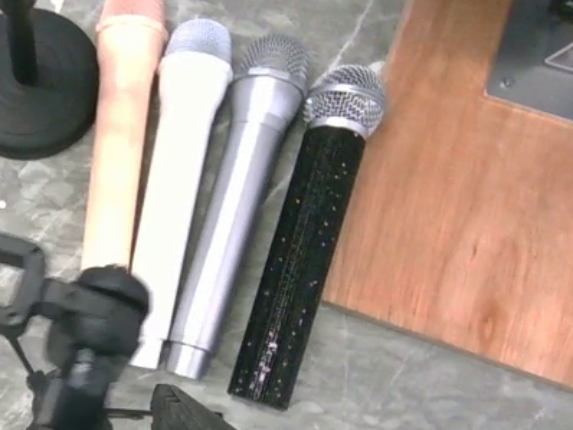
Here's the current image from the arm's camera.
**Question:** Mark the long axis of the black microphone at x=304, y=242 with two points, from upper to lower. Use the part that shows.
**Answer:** x=358, y=65 and x=254, y=401

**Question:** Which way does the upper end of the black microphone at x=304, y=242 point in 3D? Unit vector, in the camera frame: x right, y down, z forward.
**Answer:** (0.25, -0.93, 0.28)

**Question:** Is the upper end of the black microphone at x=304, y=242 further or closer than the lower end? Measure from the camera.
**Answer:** further

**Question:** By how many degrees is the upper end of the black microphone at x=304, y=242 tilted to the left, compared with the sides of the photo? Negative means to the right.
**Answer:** -17

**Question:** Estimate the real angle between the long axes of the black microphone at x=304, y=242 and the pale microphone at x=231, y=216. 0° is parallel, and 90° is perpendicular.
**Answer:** 0°

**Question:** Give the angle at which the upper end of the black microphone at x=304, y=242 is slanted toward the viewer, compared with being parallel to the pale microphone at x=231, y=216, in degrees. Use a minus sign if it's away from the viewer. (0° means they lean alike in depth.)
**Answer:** 0

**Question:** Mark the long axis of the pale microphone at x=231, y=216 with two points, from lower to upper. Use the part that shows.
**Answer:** x=182, y=376 and x=286, y=36

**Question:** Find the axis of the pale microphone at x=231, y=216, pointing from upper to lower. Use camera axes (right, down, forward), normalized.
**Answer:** (-0.24, 0.93, -0.27)

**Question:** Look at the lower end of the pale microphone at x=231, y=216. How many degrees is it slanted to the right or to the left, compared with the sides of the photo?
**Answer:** left by 17°

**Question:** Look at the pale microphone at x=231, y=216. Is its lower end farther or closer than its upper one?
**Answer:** closer

